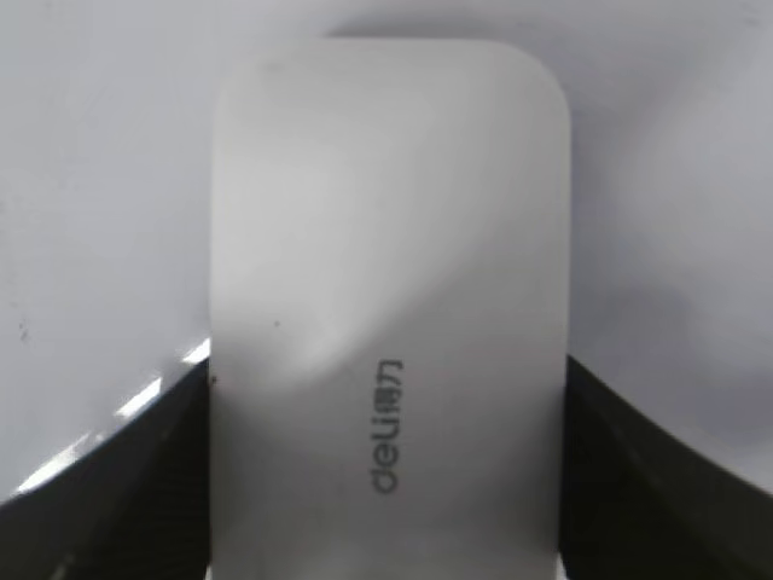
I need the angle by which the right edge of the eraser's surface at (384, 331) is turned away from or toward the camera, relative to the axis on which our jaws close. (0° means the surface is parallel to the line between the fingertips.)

0 degrees

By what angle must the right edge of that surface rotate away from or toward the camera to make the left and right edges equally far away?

turn it 1 degree toward the camera

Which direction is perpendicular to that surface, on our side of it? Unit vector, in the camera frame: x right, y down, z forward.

[0.02, 0.04, -1.00]

